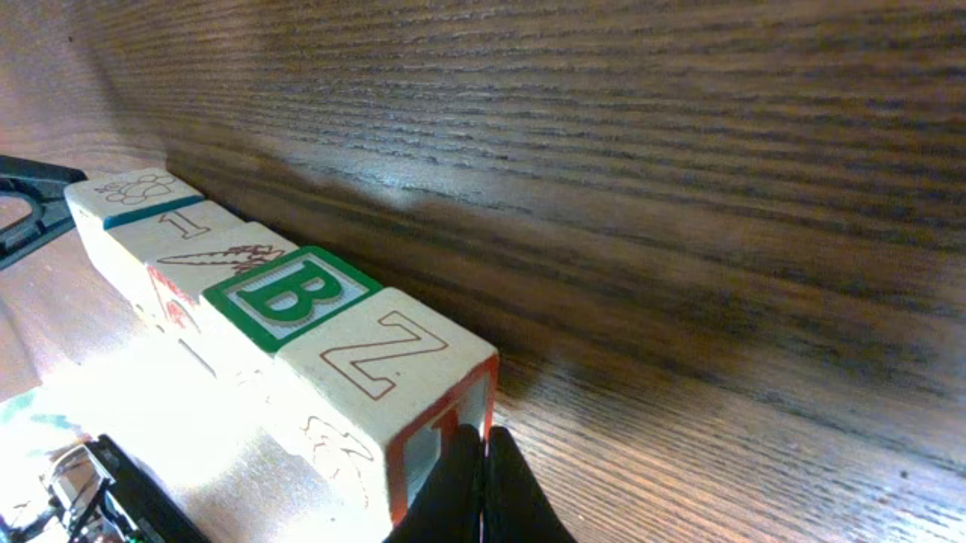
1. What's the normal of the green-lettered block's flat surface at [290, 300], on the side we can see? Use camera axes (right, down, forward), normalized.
(0.03, -0.83, -0.56)
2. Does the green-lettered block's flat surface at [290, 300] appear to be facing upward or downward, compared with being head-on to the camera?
Upward
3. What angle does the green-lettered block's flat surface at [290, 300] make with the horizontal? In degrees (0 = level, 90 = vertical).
85 degrees
